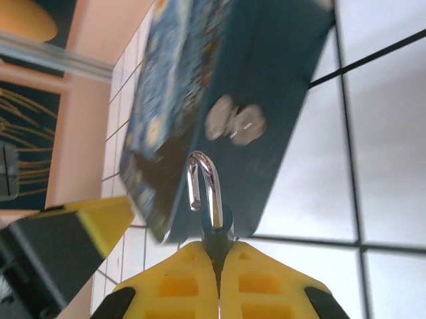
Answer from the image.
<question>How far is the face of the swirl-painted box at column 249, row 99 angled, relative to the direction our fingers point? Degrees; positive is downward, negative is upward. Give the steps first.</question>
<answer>Normal (right, down, forward): [0.52, 0.32, -0.79]
Fingers: [0.00, -0.44, 0.90]
Result: -3</answer>
